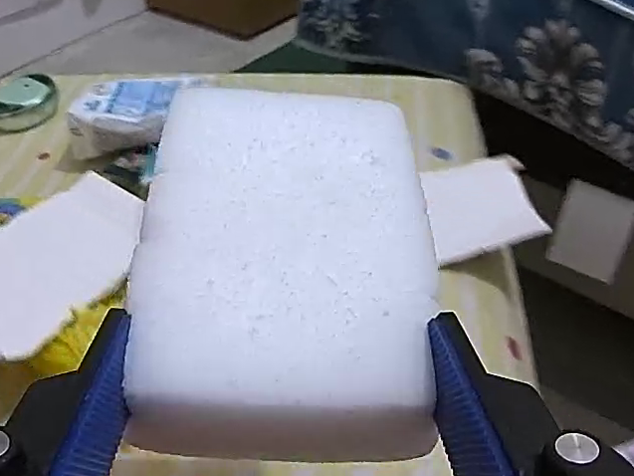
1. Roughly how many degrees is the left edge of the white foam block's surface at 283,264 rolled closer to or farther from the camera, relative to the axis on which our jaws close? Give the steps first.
Normal (right, down, forward): [0.10, -0.64, -0.76]
Line between the fingertips: [1.00, 0.00, 0.06]
Result: closer to the camera by 3 degrees
